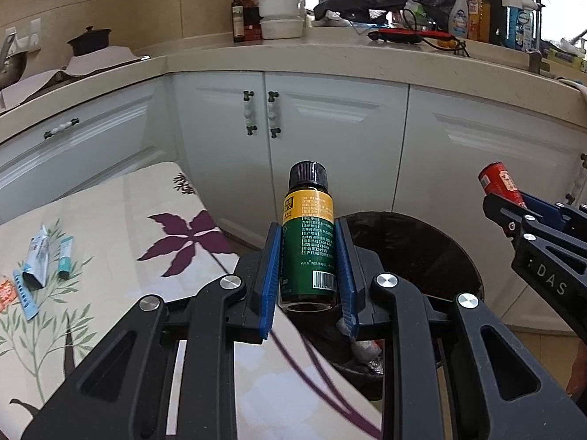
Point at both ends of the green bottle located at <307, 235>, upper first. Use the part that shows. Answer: <309, 160> and <306, 310>
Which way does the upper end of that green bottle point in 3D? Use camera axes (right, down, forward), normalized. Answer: (0.05, -0.85, 0.53)
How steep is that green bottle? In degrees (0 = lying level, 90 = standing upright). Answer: 18°
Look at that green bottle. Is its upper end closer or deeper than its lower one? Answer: Deeper
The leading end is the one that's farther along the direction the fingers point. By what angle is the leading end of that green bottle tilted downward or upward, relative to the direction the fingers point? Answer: 31° up
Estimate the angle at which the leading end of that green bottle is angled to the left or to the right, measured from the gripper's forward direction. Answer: 1° right
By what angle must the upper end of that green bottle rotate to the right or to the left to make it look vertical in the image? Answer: Turn it 1° left
